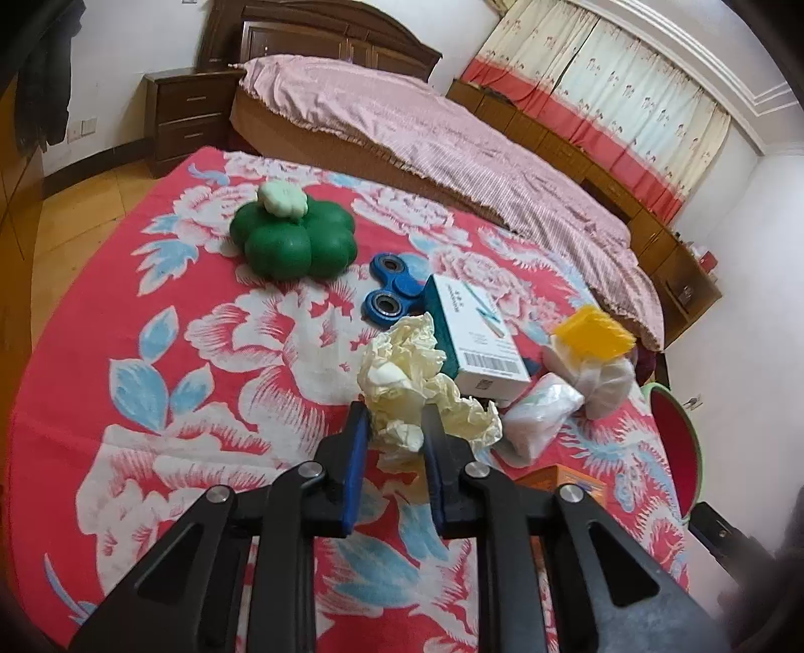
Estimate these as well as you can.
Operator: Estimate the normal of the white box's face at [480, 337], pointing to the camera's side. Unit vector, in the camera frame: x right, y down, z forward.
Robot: x=0.36, y=-0.70, z=-0.61
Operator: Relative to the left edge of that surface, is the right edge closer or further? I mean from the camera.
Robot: Further.
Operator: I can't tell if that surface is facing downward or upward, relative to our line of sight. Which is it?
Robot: Upward.
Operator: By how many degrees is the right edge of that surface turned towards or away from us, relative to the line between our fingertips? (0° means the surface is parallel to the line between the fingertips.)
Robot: 20 degrees away from us.
